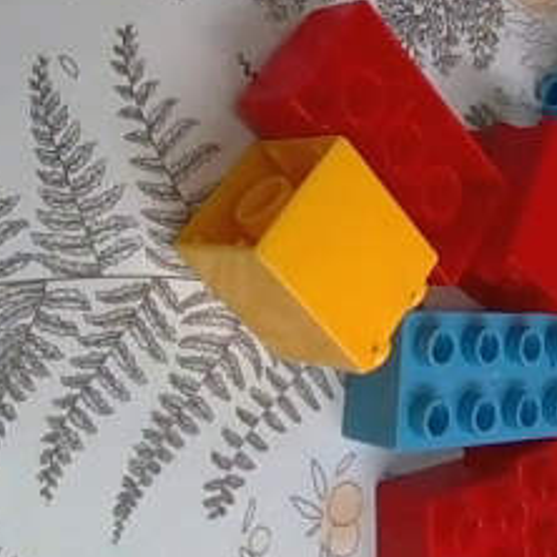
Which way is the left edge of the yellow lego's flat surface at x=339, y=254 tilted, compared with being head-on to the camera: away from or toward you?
toward
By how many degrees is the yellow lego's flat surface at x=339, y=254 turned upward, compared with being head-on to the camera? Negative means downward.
-3
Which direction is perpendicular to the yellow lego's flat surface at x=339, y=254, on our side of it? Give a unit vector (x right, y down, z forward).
(0.59, 0.06, -0.81)
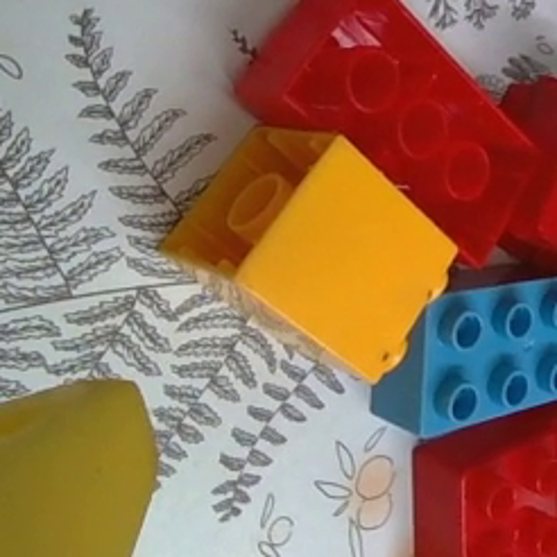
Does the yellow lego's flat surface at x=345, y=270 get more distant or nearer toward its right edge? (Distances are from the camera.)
more distant
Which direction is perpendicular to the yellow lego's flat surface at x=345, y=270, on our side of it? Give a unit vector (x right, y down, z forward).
(0.49, 0.18, -0.85)
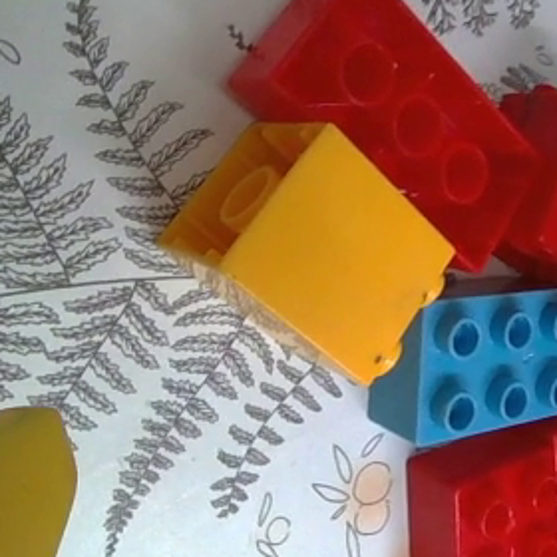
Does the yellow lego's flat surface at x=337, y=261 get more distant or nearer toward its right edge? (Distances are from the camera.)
more distant
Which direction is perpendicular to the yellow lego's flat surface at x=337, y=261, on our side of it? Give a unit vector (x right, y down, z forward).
(0.45, 0.16, -0.88)
